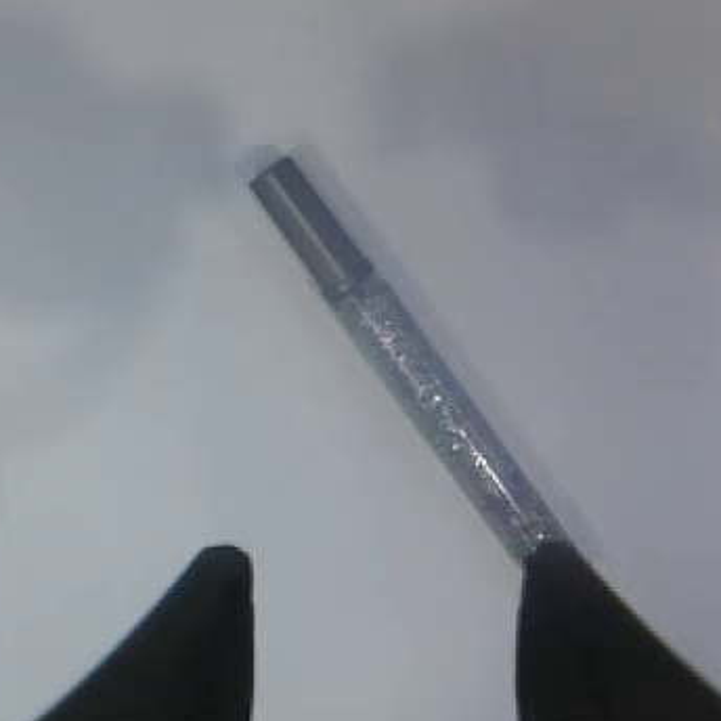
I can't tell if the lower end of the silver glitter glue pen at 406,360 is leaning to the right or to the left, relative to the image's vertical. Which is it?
Right.
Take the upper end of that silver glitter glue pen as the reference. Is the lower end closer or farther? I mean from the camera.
Farther.
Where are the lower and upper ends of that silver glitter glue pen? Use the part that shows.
549,556 and 266,168
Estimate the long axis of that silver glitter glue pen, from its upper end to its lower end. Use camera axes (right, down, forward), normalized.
[0.58, 0.78, 0.24]
